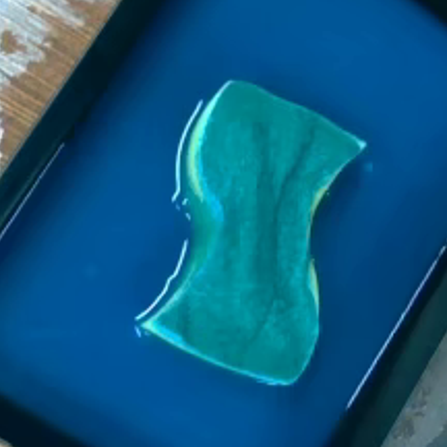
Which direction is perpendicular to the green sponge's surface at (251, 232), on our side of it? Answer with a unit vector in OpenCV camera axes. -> (0.15, -0.10, -0.98)
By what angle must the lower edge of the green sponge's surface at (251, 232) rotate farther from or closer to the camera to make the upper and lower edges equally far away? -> turn it 5° farther from the camera
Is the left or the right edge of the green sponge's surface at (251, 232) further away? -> right
